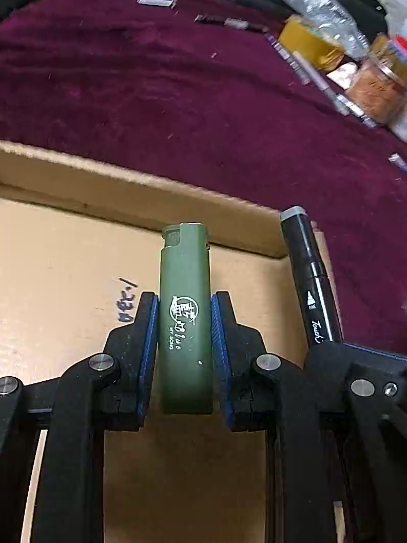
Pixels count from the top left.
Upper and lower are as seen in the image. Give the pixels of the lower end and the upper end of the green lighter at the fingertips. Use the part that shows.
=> (186, 415) and (184, 222)
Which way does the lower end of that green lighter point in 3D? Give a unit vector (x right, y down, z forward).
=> (0.04, 0.93, -0.37)
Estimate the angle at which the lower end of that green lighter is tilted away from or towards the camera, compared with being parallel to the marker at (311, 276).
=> 4 degrees towards the camera
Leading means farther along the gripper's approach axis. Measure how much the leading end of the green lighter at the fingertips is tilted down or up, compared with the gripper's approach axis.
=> 44 degrees up
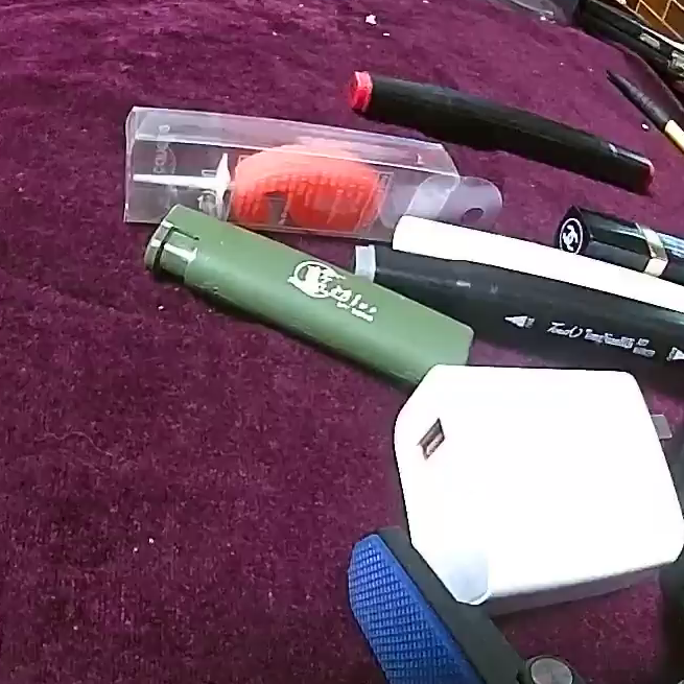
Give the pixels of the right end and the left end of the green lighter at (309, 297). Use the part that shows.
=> (461, 370) and (153, 231)
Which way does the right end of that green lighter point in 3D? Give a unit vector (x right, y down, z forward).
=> (0.91, 0.41, 0.02)
